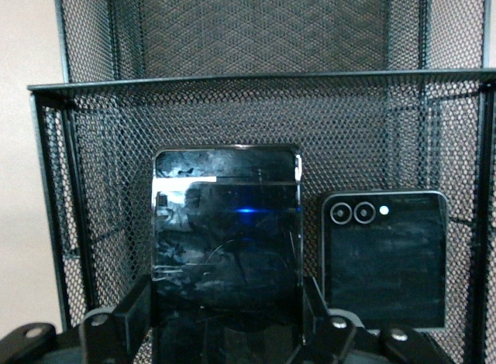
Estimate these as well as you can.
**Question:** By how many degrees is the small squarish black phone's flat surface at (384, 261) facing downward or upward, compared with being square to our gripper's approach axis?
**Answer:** 3° up.

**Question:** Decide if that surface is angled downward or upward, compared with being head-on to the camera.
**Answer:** Down.

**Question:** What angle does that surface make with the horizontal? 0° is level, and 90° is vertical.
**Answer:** 4°.

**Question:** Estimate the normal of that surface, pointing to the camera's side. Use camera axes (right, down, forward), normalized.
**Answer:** (-0.03, 0.08, -1.00)

